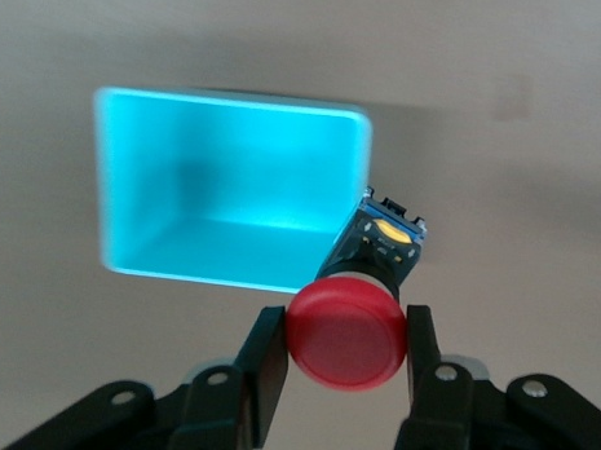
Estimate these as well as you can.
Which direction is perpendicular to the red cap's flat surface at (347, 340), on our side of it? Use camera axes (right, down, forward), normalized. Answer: [-0.24, 0.39, -0.89]
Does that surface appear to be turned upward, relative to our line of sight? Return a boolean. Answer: False
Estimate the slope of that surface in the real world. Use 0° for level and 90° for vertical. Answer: 3 degrees.
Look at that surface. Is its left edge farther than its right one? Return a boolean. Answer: True
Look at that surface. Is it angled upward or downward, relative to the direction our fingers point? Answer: Down.
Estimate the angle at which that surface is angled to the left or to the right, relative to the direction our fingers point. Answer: 6 degrees left.
